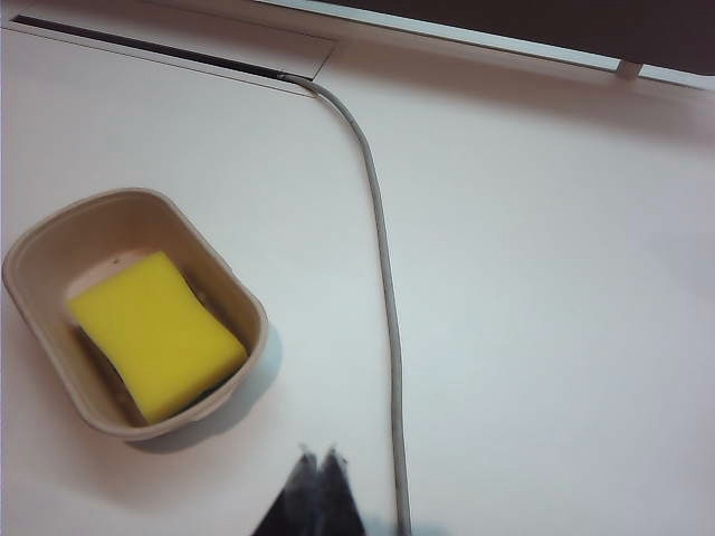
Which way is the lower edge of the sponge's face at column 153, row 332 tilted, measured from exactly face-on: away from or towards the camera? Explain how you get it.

Normal (right, down, forward): (0.04, -0.62, -0.78)
Result: towards

